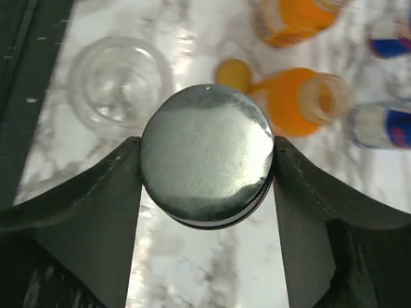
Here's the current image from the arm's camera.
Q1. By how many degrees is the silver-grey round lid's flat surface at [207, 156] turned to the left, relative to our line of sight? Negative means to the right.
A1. 6

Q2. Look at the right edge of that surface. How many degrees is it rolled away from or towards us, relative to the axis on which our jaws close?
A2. towards by 3 degrees

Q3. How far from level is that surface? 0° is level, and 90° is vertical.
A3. 25 degrees

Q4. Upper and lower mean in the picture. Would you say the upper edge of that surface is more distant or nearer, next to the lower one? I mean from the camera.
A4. more distant

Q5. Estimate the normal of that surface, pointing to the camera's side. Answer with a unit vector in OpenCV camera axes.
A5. (-0.11, -0.17, -0.98)

